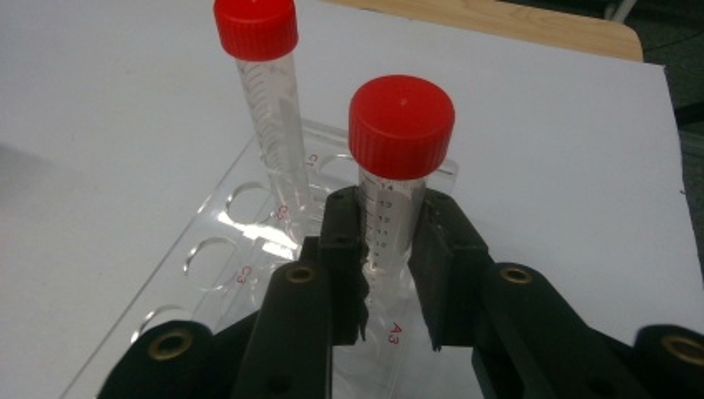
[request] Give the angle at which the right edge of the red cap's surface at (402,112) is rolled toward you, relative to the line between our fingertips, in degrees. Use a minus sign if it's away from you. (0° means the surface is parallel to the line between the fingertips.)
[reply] 2
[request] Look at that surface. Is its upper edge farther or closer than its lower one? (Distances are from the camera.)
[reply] Farther.
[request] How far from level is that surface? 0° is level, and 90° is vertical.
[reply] 2°.
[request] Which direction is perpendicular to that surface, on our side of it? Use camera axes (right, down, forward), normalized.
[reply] (-0.03, -0.57, -0.82)
